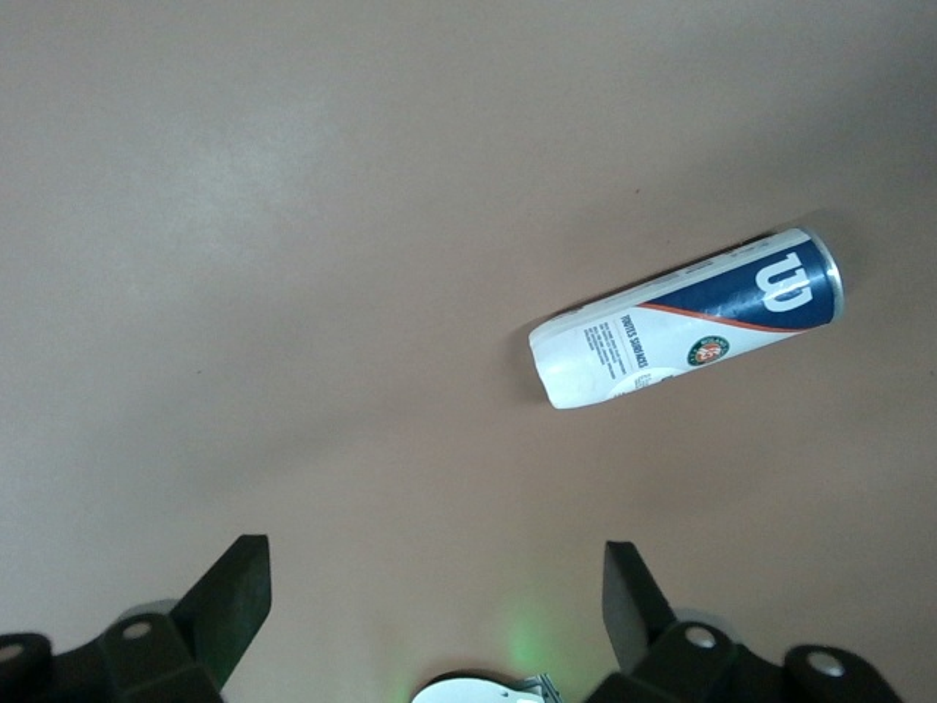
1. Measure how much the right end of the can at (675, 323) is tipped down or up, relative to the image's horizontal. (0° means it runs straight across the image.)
21 degrees up
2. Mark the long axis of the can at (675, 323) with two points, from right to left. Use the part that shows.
(835, 262) and (539, 374)
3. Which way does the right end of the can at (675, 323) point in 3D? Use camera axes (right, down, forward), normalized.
x=0.91, y=-0.36, z=-0.19
